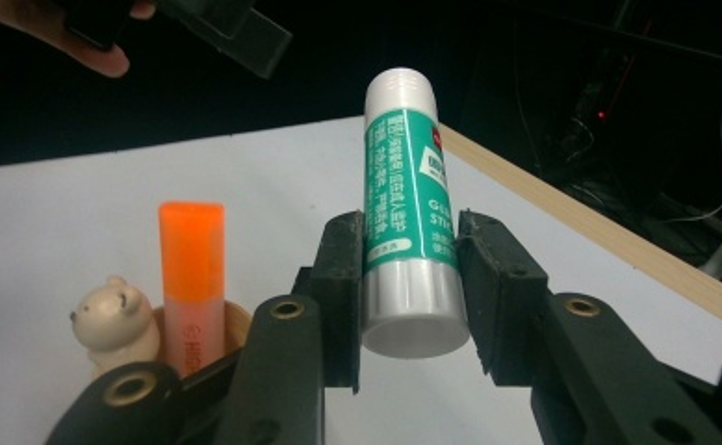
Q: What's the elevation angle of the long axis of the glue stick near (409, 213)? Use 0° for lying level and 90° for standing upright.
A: 18°
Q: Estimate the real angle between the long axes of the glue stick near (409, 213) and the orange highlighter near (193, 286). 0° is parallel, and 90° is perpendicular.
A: 60°
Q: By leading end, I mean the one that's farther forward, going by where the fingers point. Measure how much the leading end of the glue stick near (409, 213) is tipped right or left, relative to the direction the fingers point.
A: 1° right
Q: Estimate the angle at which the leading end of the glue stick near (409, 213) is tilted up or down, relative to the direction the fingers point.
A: 36° up
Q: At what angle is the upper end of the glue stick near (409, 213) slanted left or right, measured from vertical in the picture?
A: 2° left
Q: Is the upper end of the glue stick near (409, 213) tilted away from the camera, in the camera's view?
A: yes
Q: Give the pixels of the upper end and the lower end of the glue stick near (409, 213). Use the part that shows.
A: (402, 67) and (415, 357)
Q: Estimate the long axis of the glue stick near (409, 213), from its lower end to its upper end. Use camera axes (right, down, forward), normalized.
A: x=0.04, y=-0.81, z=0.58
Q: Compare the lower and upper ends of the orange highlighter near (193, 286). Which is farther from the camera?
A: lower
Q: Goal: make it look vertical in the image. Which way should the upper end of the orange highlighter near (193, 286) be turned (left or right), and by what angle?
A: turn it 3° right
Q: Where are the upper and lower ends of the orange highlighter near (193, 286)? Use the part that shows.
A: (189, 202) and (197, 374)
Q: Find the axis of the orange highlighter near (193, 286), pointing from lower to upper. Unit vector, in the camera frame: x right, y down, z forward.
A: x=0.13, y=-0.90, z=-0.41
